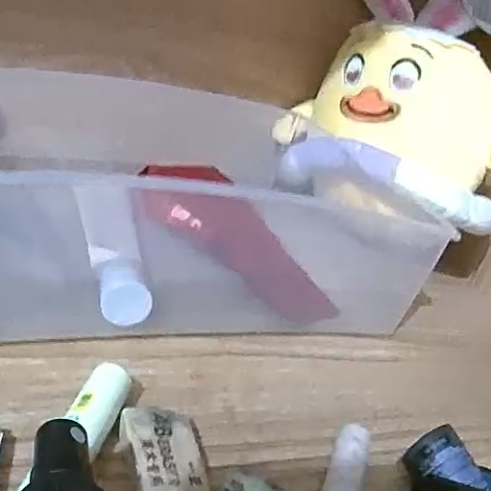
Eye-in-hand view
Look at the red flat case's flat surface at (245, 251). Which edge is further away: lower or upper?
The lower edge
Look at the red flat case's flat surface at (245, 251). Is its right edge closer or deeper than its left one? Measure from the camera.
Deeper
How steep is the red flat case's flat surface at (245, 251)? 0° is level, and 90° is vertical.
85 degrees
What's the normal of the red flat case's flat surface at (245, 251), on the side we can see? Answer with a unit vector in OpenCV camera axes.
[0.44, 0.58, -0.68]
